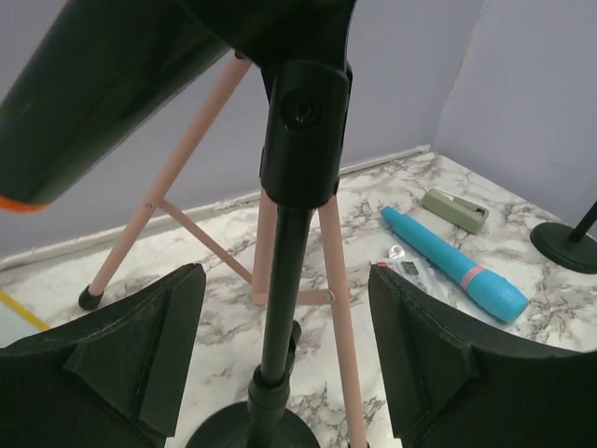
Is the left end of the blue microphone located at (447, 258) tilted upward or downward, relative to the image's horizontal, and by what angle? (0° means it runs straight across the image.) 37 degrees up.
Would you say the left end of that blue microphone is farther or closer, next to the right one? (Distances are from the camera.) Farther.
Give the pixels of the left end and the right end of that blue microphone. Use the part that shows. (383, 209) and (520, 314)
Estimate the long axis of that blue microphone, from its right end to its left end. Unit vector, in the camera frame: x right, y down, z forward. x=-0.50, y=-0.53, z=0.69
